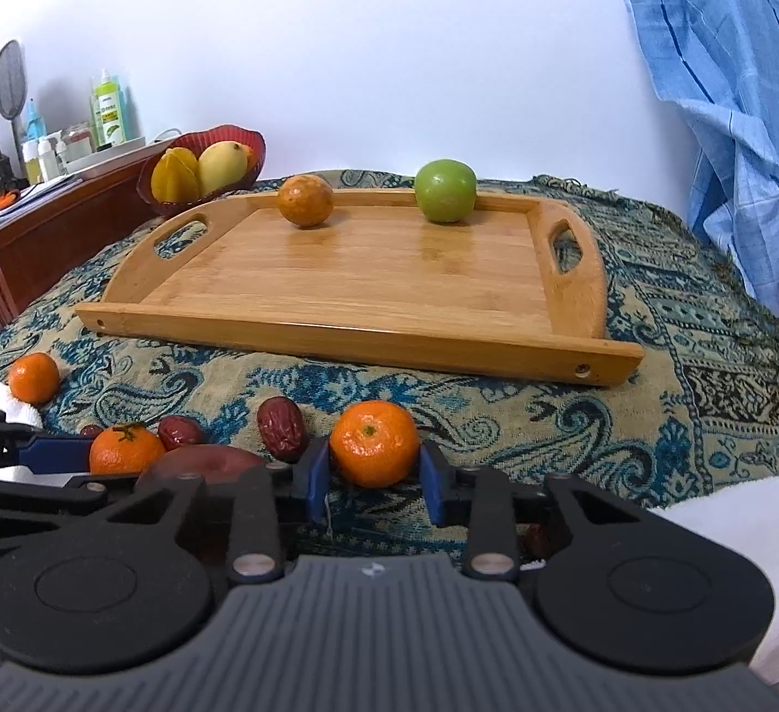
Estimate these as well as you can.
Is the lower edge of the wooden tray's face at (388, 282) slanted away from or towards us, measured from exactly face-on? Towards
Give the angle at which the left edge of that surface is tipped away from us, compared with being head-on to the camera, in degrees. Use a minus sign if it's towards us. 7
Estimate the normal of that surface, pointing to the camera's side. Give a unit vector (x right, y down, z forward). x=-0.05, y=-0.78, z=-0.62
